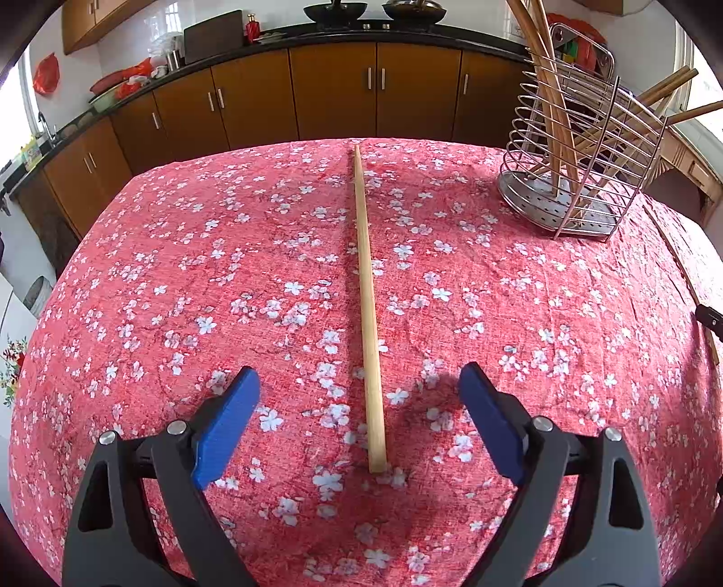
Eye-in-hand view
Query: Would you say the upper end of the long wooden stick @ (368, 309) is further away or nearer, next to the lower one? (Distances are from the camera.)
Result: Further away
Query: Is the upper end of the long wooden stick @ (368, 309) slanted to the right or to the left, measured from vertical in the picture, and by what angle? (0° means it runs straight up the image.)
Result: 4° left
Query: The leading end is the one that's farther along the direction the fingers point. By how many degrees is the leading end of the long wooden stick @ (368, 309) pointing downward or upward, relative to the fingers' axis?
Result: 38° up
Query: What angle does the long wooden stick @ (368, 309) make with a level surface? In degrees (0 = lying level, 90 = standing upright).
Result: 0°
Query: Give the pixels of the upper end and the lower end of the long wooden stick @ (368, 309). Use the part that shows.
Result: (356, 145) and (378, 473)
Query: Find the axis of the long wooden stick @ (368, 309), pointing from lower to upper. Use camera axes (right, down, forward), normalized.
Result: x=-0.04, y=-0.81, z=0.59
